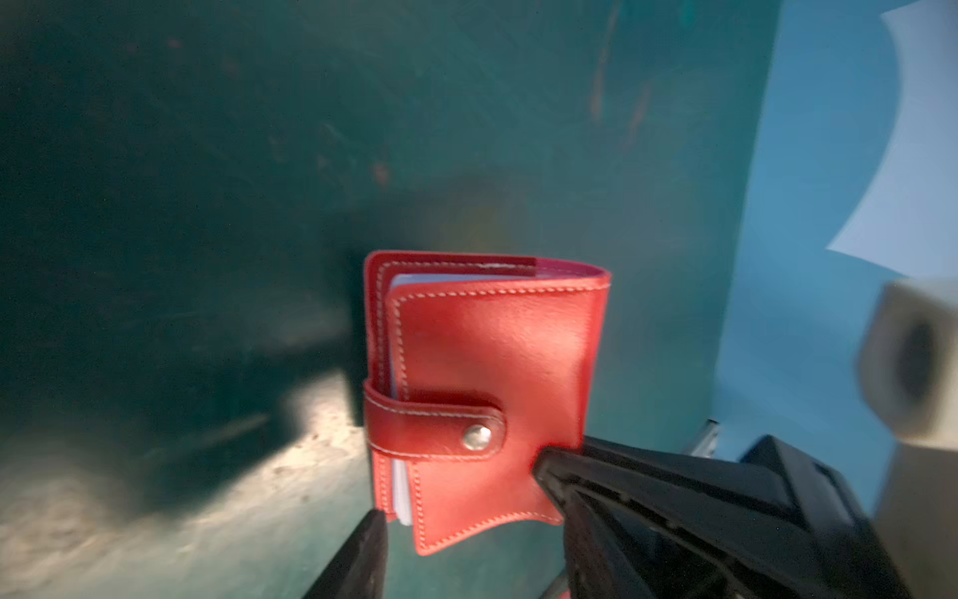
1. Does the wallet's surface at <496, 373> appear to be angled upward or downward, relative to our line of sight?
Downward.
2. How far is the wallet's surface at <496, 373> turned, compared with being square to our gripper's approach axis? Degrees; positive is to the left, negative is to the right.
-14
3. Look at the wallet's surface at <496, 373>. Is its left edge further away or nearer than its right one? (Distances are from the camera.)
Nearer.
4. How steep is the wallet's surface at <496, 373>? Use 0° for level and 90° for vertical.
26°.
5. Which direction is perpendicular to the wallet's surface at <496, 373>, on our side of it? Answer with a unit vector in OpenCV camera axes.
[0.26, 0.30, -0.92]
